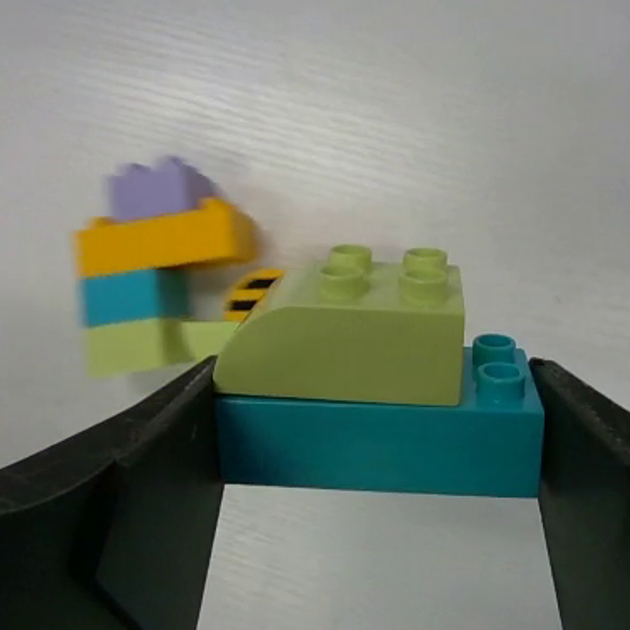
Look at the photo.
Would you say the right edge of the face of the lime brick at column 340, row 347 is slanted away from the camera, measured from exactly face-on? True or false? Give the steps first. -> Normal (right, down, forward): (-0.17, 0.30, -0.94)
Result: False
